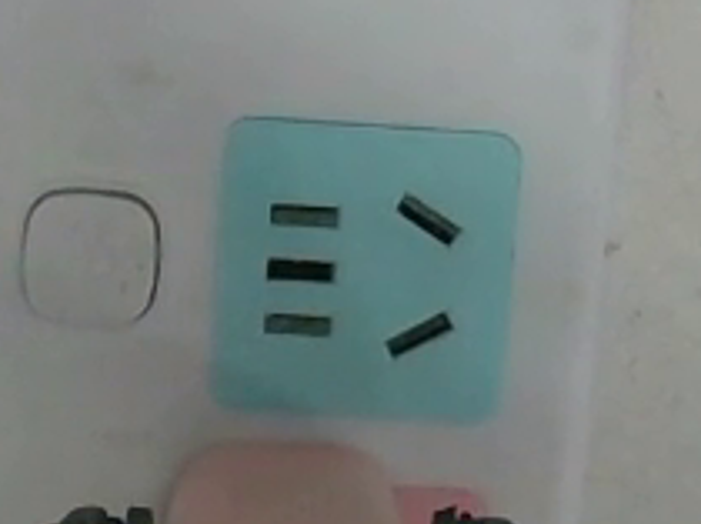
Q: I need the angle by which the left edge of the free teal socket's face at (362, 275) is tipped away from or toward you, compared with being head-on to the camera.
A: 7° toward me
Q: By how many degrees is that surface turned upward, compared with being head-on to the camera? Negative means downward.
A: -7
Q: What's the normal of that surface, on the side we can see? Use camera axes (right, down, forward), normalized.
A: (0.11, 0.12, -0.99)
